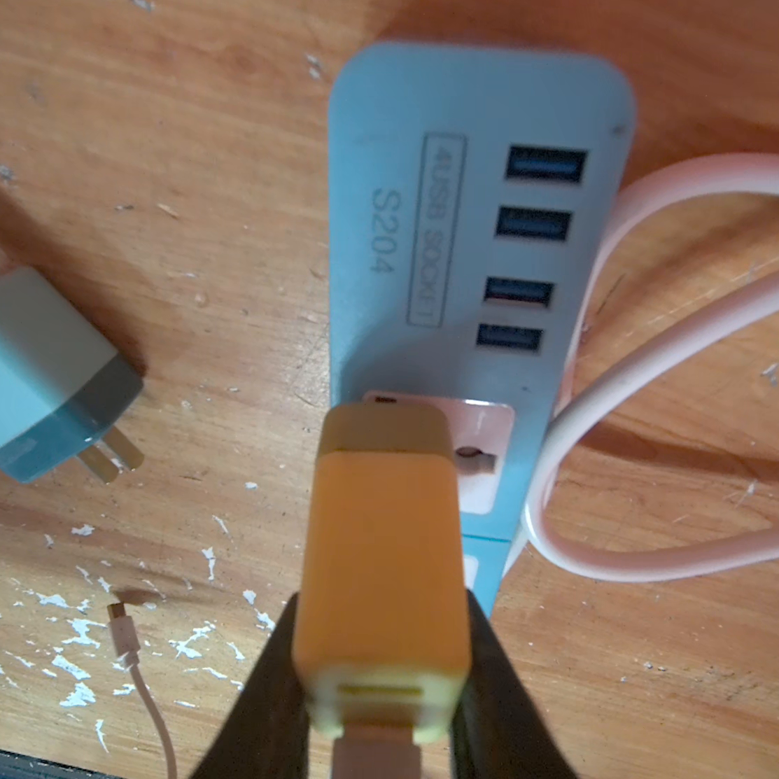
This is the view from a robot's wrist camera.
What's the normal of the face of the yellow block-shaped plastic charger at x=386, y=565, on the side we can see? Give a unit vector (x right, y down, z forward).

x=-0.01, y=-0.59, z=-0.80

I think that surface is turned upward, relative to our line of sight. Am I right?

yes

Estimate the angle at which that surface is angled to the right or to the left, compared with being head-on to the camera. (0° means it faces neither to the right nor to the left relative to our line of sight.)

1 deg left

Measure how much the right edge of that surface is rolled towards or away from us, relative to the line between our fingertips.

1 deg towards

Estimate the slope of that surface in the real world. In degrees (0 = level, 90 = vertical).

73 deg

